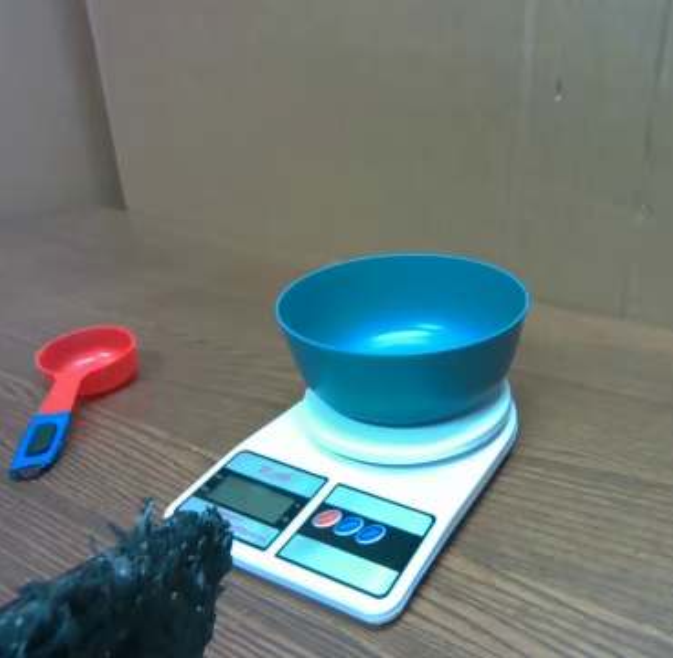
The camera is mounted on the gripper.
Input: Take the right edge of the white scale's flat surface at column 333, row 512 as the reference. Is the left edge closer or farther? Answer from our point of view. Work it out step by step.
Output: Normal (right, down, forward): [-0.14, -0.85, -0.50]
Result: Farther.
